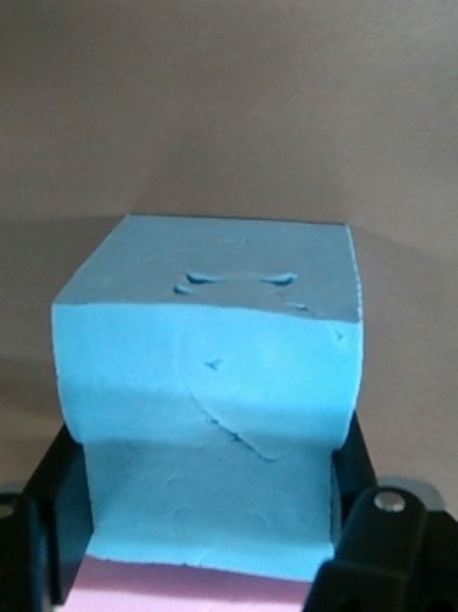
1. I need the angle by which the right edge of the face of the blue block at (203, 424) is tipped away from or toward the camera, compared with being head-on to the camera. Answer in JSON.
{"direction": "toward", "degrees": 8}
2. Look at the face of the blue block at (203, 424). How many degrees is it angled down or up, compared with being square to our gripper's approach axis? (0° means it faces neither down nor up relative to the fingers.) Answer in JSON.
{"direction": "down", "degrees": 8}
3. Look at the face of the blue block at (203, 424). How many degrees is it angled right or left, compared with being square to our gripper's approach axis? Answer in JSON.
{"direction": "left", "degrees": 3}
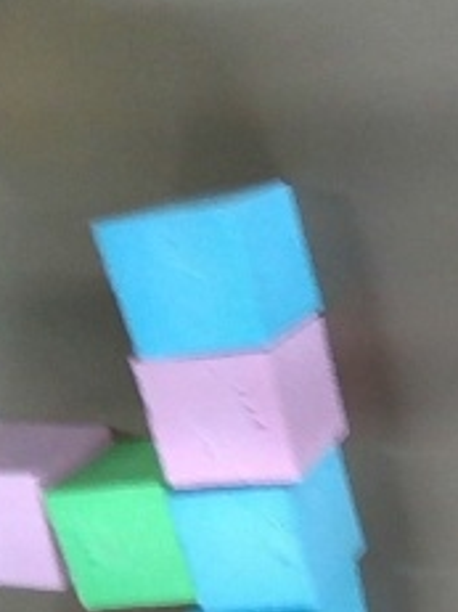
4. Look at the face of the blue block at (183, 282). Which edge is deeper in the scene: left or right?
Left.
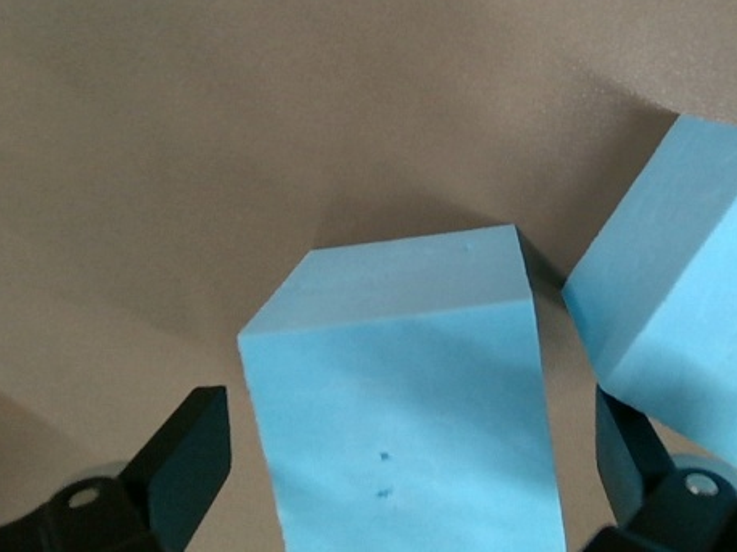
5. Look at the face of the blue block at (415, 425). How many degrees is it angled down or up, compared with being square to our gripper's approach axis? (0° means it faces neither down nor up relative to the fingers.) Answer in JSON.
{"direction": "none", "degrees": 0}
